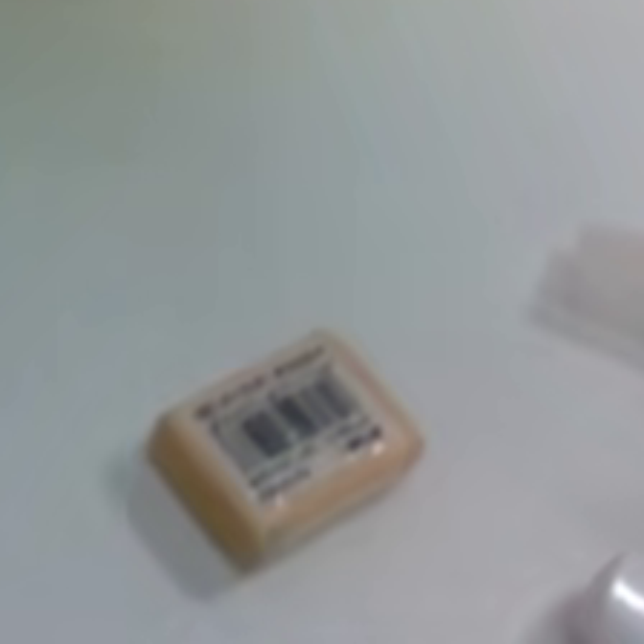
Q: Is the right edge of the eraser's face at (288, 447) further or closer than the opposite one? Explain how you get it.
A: Normal (right, down, forward): [0.32, -0.50, -0.80]
Result: further
